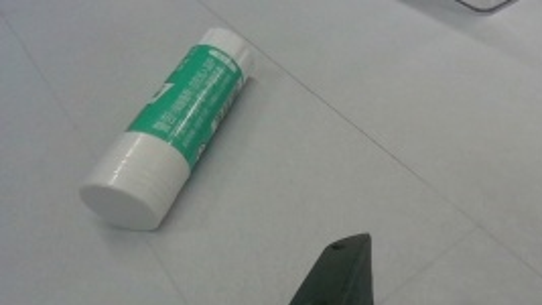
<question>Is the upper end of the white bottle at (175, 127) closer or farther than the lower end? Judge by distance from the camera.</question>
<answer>farther</answer>
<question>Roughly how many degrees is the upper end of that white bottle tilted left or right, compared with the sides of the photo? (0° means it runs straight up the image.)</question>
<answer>right by 35°</answer>
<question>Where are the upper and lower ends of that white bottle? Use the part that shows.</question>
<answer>(239, 36) and (108, 221)</answer>
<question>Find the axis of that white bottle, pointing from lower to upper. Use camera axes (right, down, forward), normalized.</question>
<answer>x=0.35, y=-0.70, z=0.63</answer>
